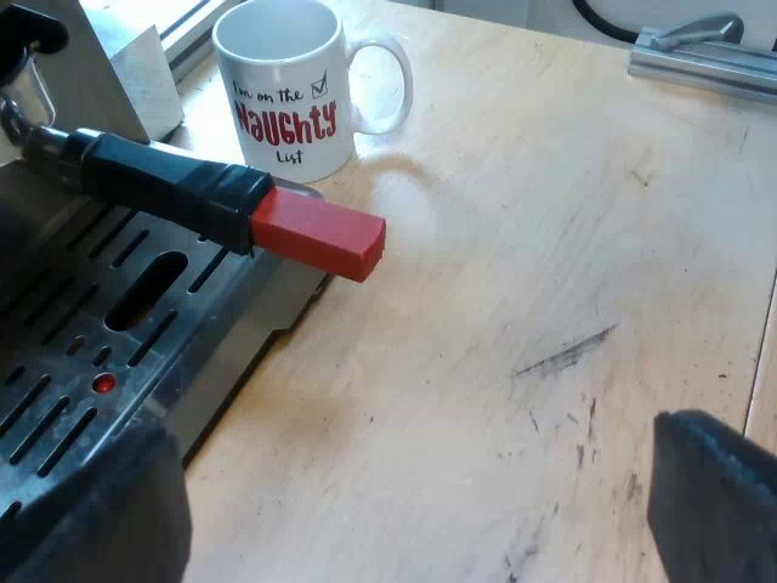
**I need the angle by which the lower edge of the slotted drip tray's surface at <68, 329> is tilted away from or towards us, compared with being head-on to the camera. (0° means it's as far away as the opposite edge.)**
41 deg towards

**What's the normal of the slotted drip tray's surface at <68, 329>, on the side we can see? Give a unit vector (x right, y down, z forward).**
(-0.03, -0.65, -0.76)

